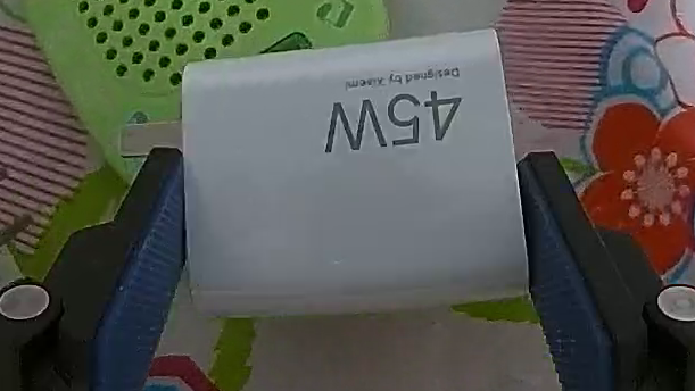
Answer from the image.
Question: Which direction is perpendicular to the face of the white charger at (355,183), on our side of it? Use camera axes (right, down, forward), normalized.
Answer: x=-0.11, y=-0.07, z=-0.99

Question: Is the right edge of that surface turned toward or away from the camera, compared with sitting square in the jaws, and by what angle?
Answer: toward by 6 degrees

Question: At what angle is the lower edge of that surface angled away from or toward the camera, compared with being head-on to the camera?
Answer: toward by 5 degrees

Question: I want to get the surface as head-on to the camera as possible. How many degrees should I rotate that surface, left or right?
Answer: turn it right by 6 degrees

